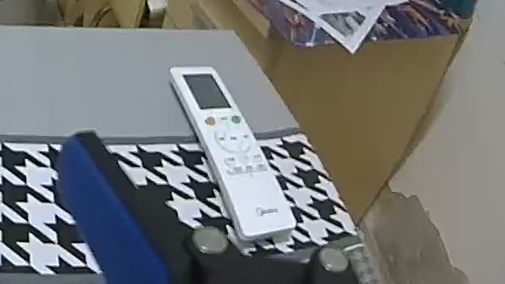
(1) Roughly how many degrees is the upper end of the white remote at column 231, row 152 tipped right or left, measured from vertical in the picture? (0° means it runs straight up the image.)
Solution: 26° left
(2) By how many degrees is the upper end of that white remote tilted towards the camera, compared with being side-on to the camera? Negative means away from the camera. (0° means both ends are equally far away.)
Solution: -38
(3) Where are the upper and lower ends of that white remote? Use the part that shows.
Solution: column 183, row 60 and column 272, row 246
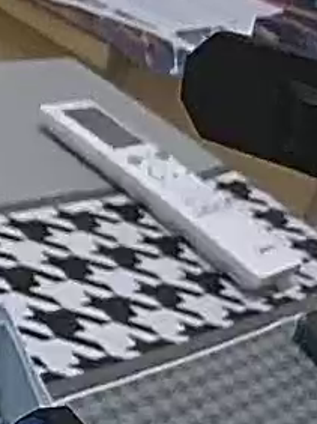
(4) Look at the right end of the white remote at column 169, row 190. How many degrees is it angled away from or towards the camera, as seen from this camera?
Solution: 30° towards the camera
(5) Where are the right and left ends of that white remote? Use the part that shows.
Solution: column 288, row 283 and column 45, row 101
